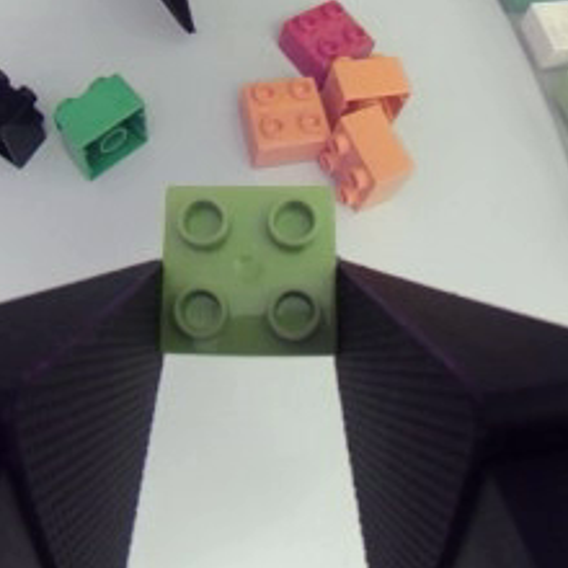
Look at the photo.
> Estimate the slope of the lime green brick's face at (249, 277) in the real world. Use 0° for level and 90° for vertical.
16 degrees.
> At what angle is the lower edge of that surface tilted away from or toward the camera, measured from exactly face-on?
1 degree toward the camera.
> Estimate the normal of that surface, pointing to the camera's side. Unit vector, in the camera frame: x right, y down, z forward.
x=0.02, y=-0.01, z=-1.00
